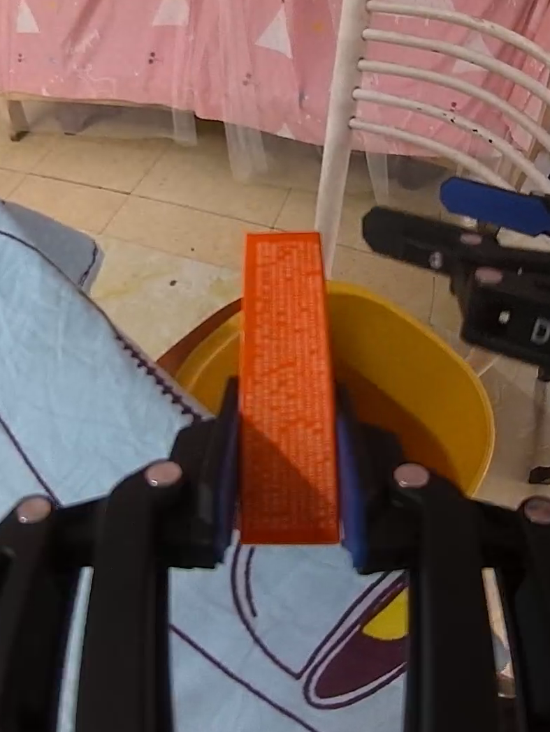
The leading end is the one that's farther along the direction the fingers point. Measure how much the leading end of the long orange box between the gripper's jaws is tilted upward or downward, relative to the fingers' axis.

45 degrees up

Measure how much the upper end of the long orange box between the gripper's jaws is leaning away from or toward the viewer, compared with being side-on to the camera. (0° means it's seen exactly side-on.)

20 degrees away

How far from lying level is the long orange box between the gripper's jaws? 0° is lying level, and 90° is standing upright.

5 degrees

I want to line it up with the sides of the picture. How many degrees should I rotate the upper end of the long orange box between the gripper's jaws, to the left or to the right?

turn it 1 degree right

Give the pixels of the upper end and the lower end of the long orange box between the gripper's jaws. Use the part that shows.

(283,232) and (287,545)

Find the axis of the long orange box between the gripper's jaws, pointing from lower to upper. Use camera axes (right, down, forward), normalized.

[0.00, -0.94, 0.34]

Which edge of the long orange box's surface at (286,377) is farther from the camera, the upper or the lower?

upper

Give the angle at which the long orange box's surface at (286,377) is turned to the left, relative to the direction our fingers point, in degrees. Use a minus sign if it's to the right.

1

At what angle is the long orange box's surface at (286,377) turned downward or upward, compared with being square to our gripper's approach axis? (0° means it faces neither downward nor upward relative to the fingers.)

45 degrees up

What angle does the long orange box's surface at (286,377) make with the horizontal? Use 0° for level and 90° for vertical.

5 degrees

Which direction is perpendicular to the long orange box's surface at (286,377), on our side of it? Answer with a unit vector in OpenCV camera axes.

[-0.02, -0.35, -0.94]

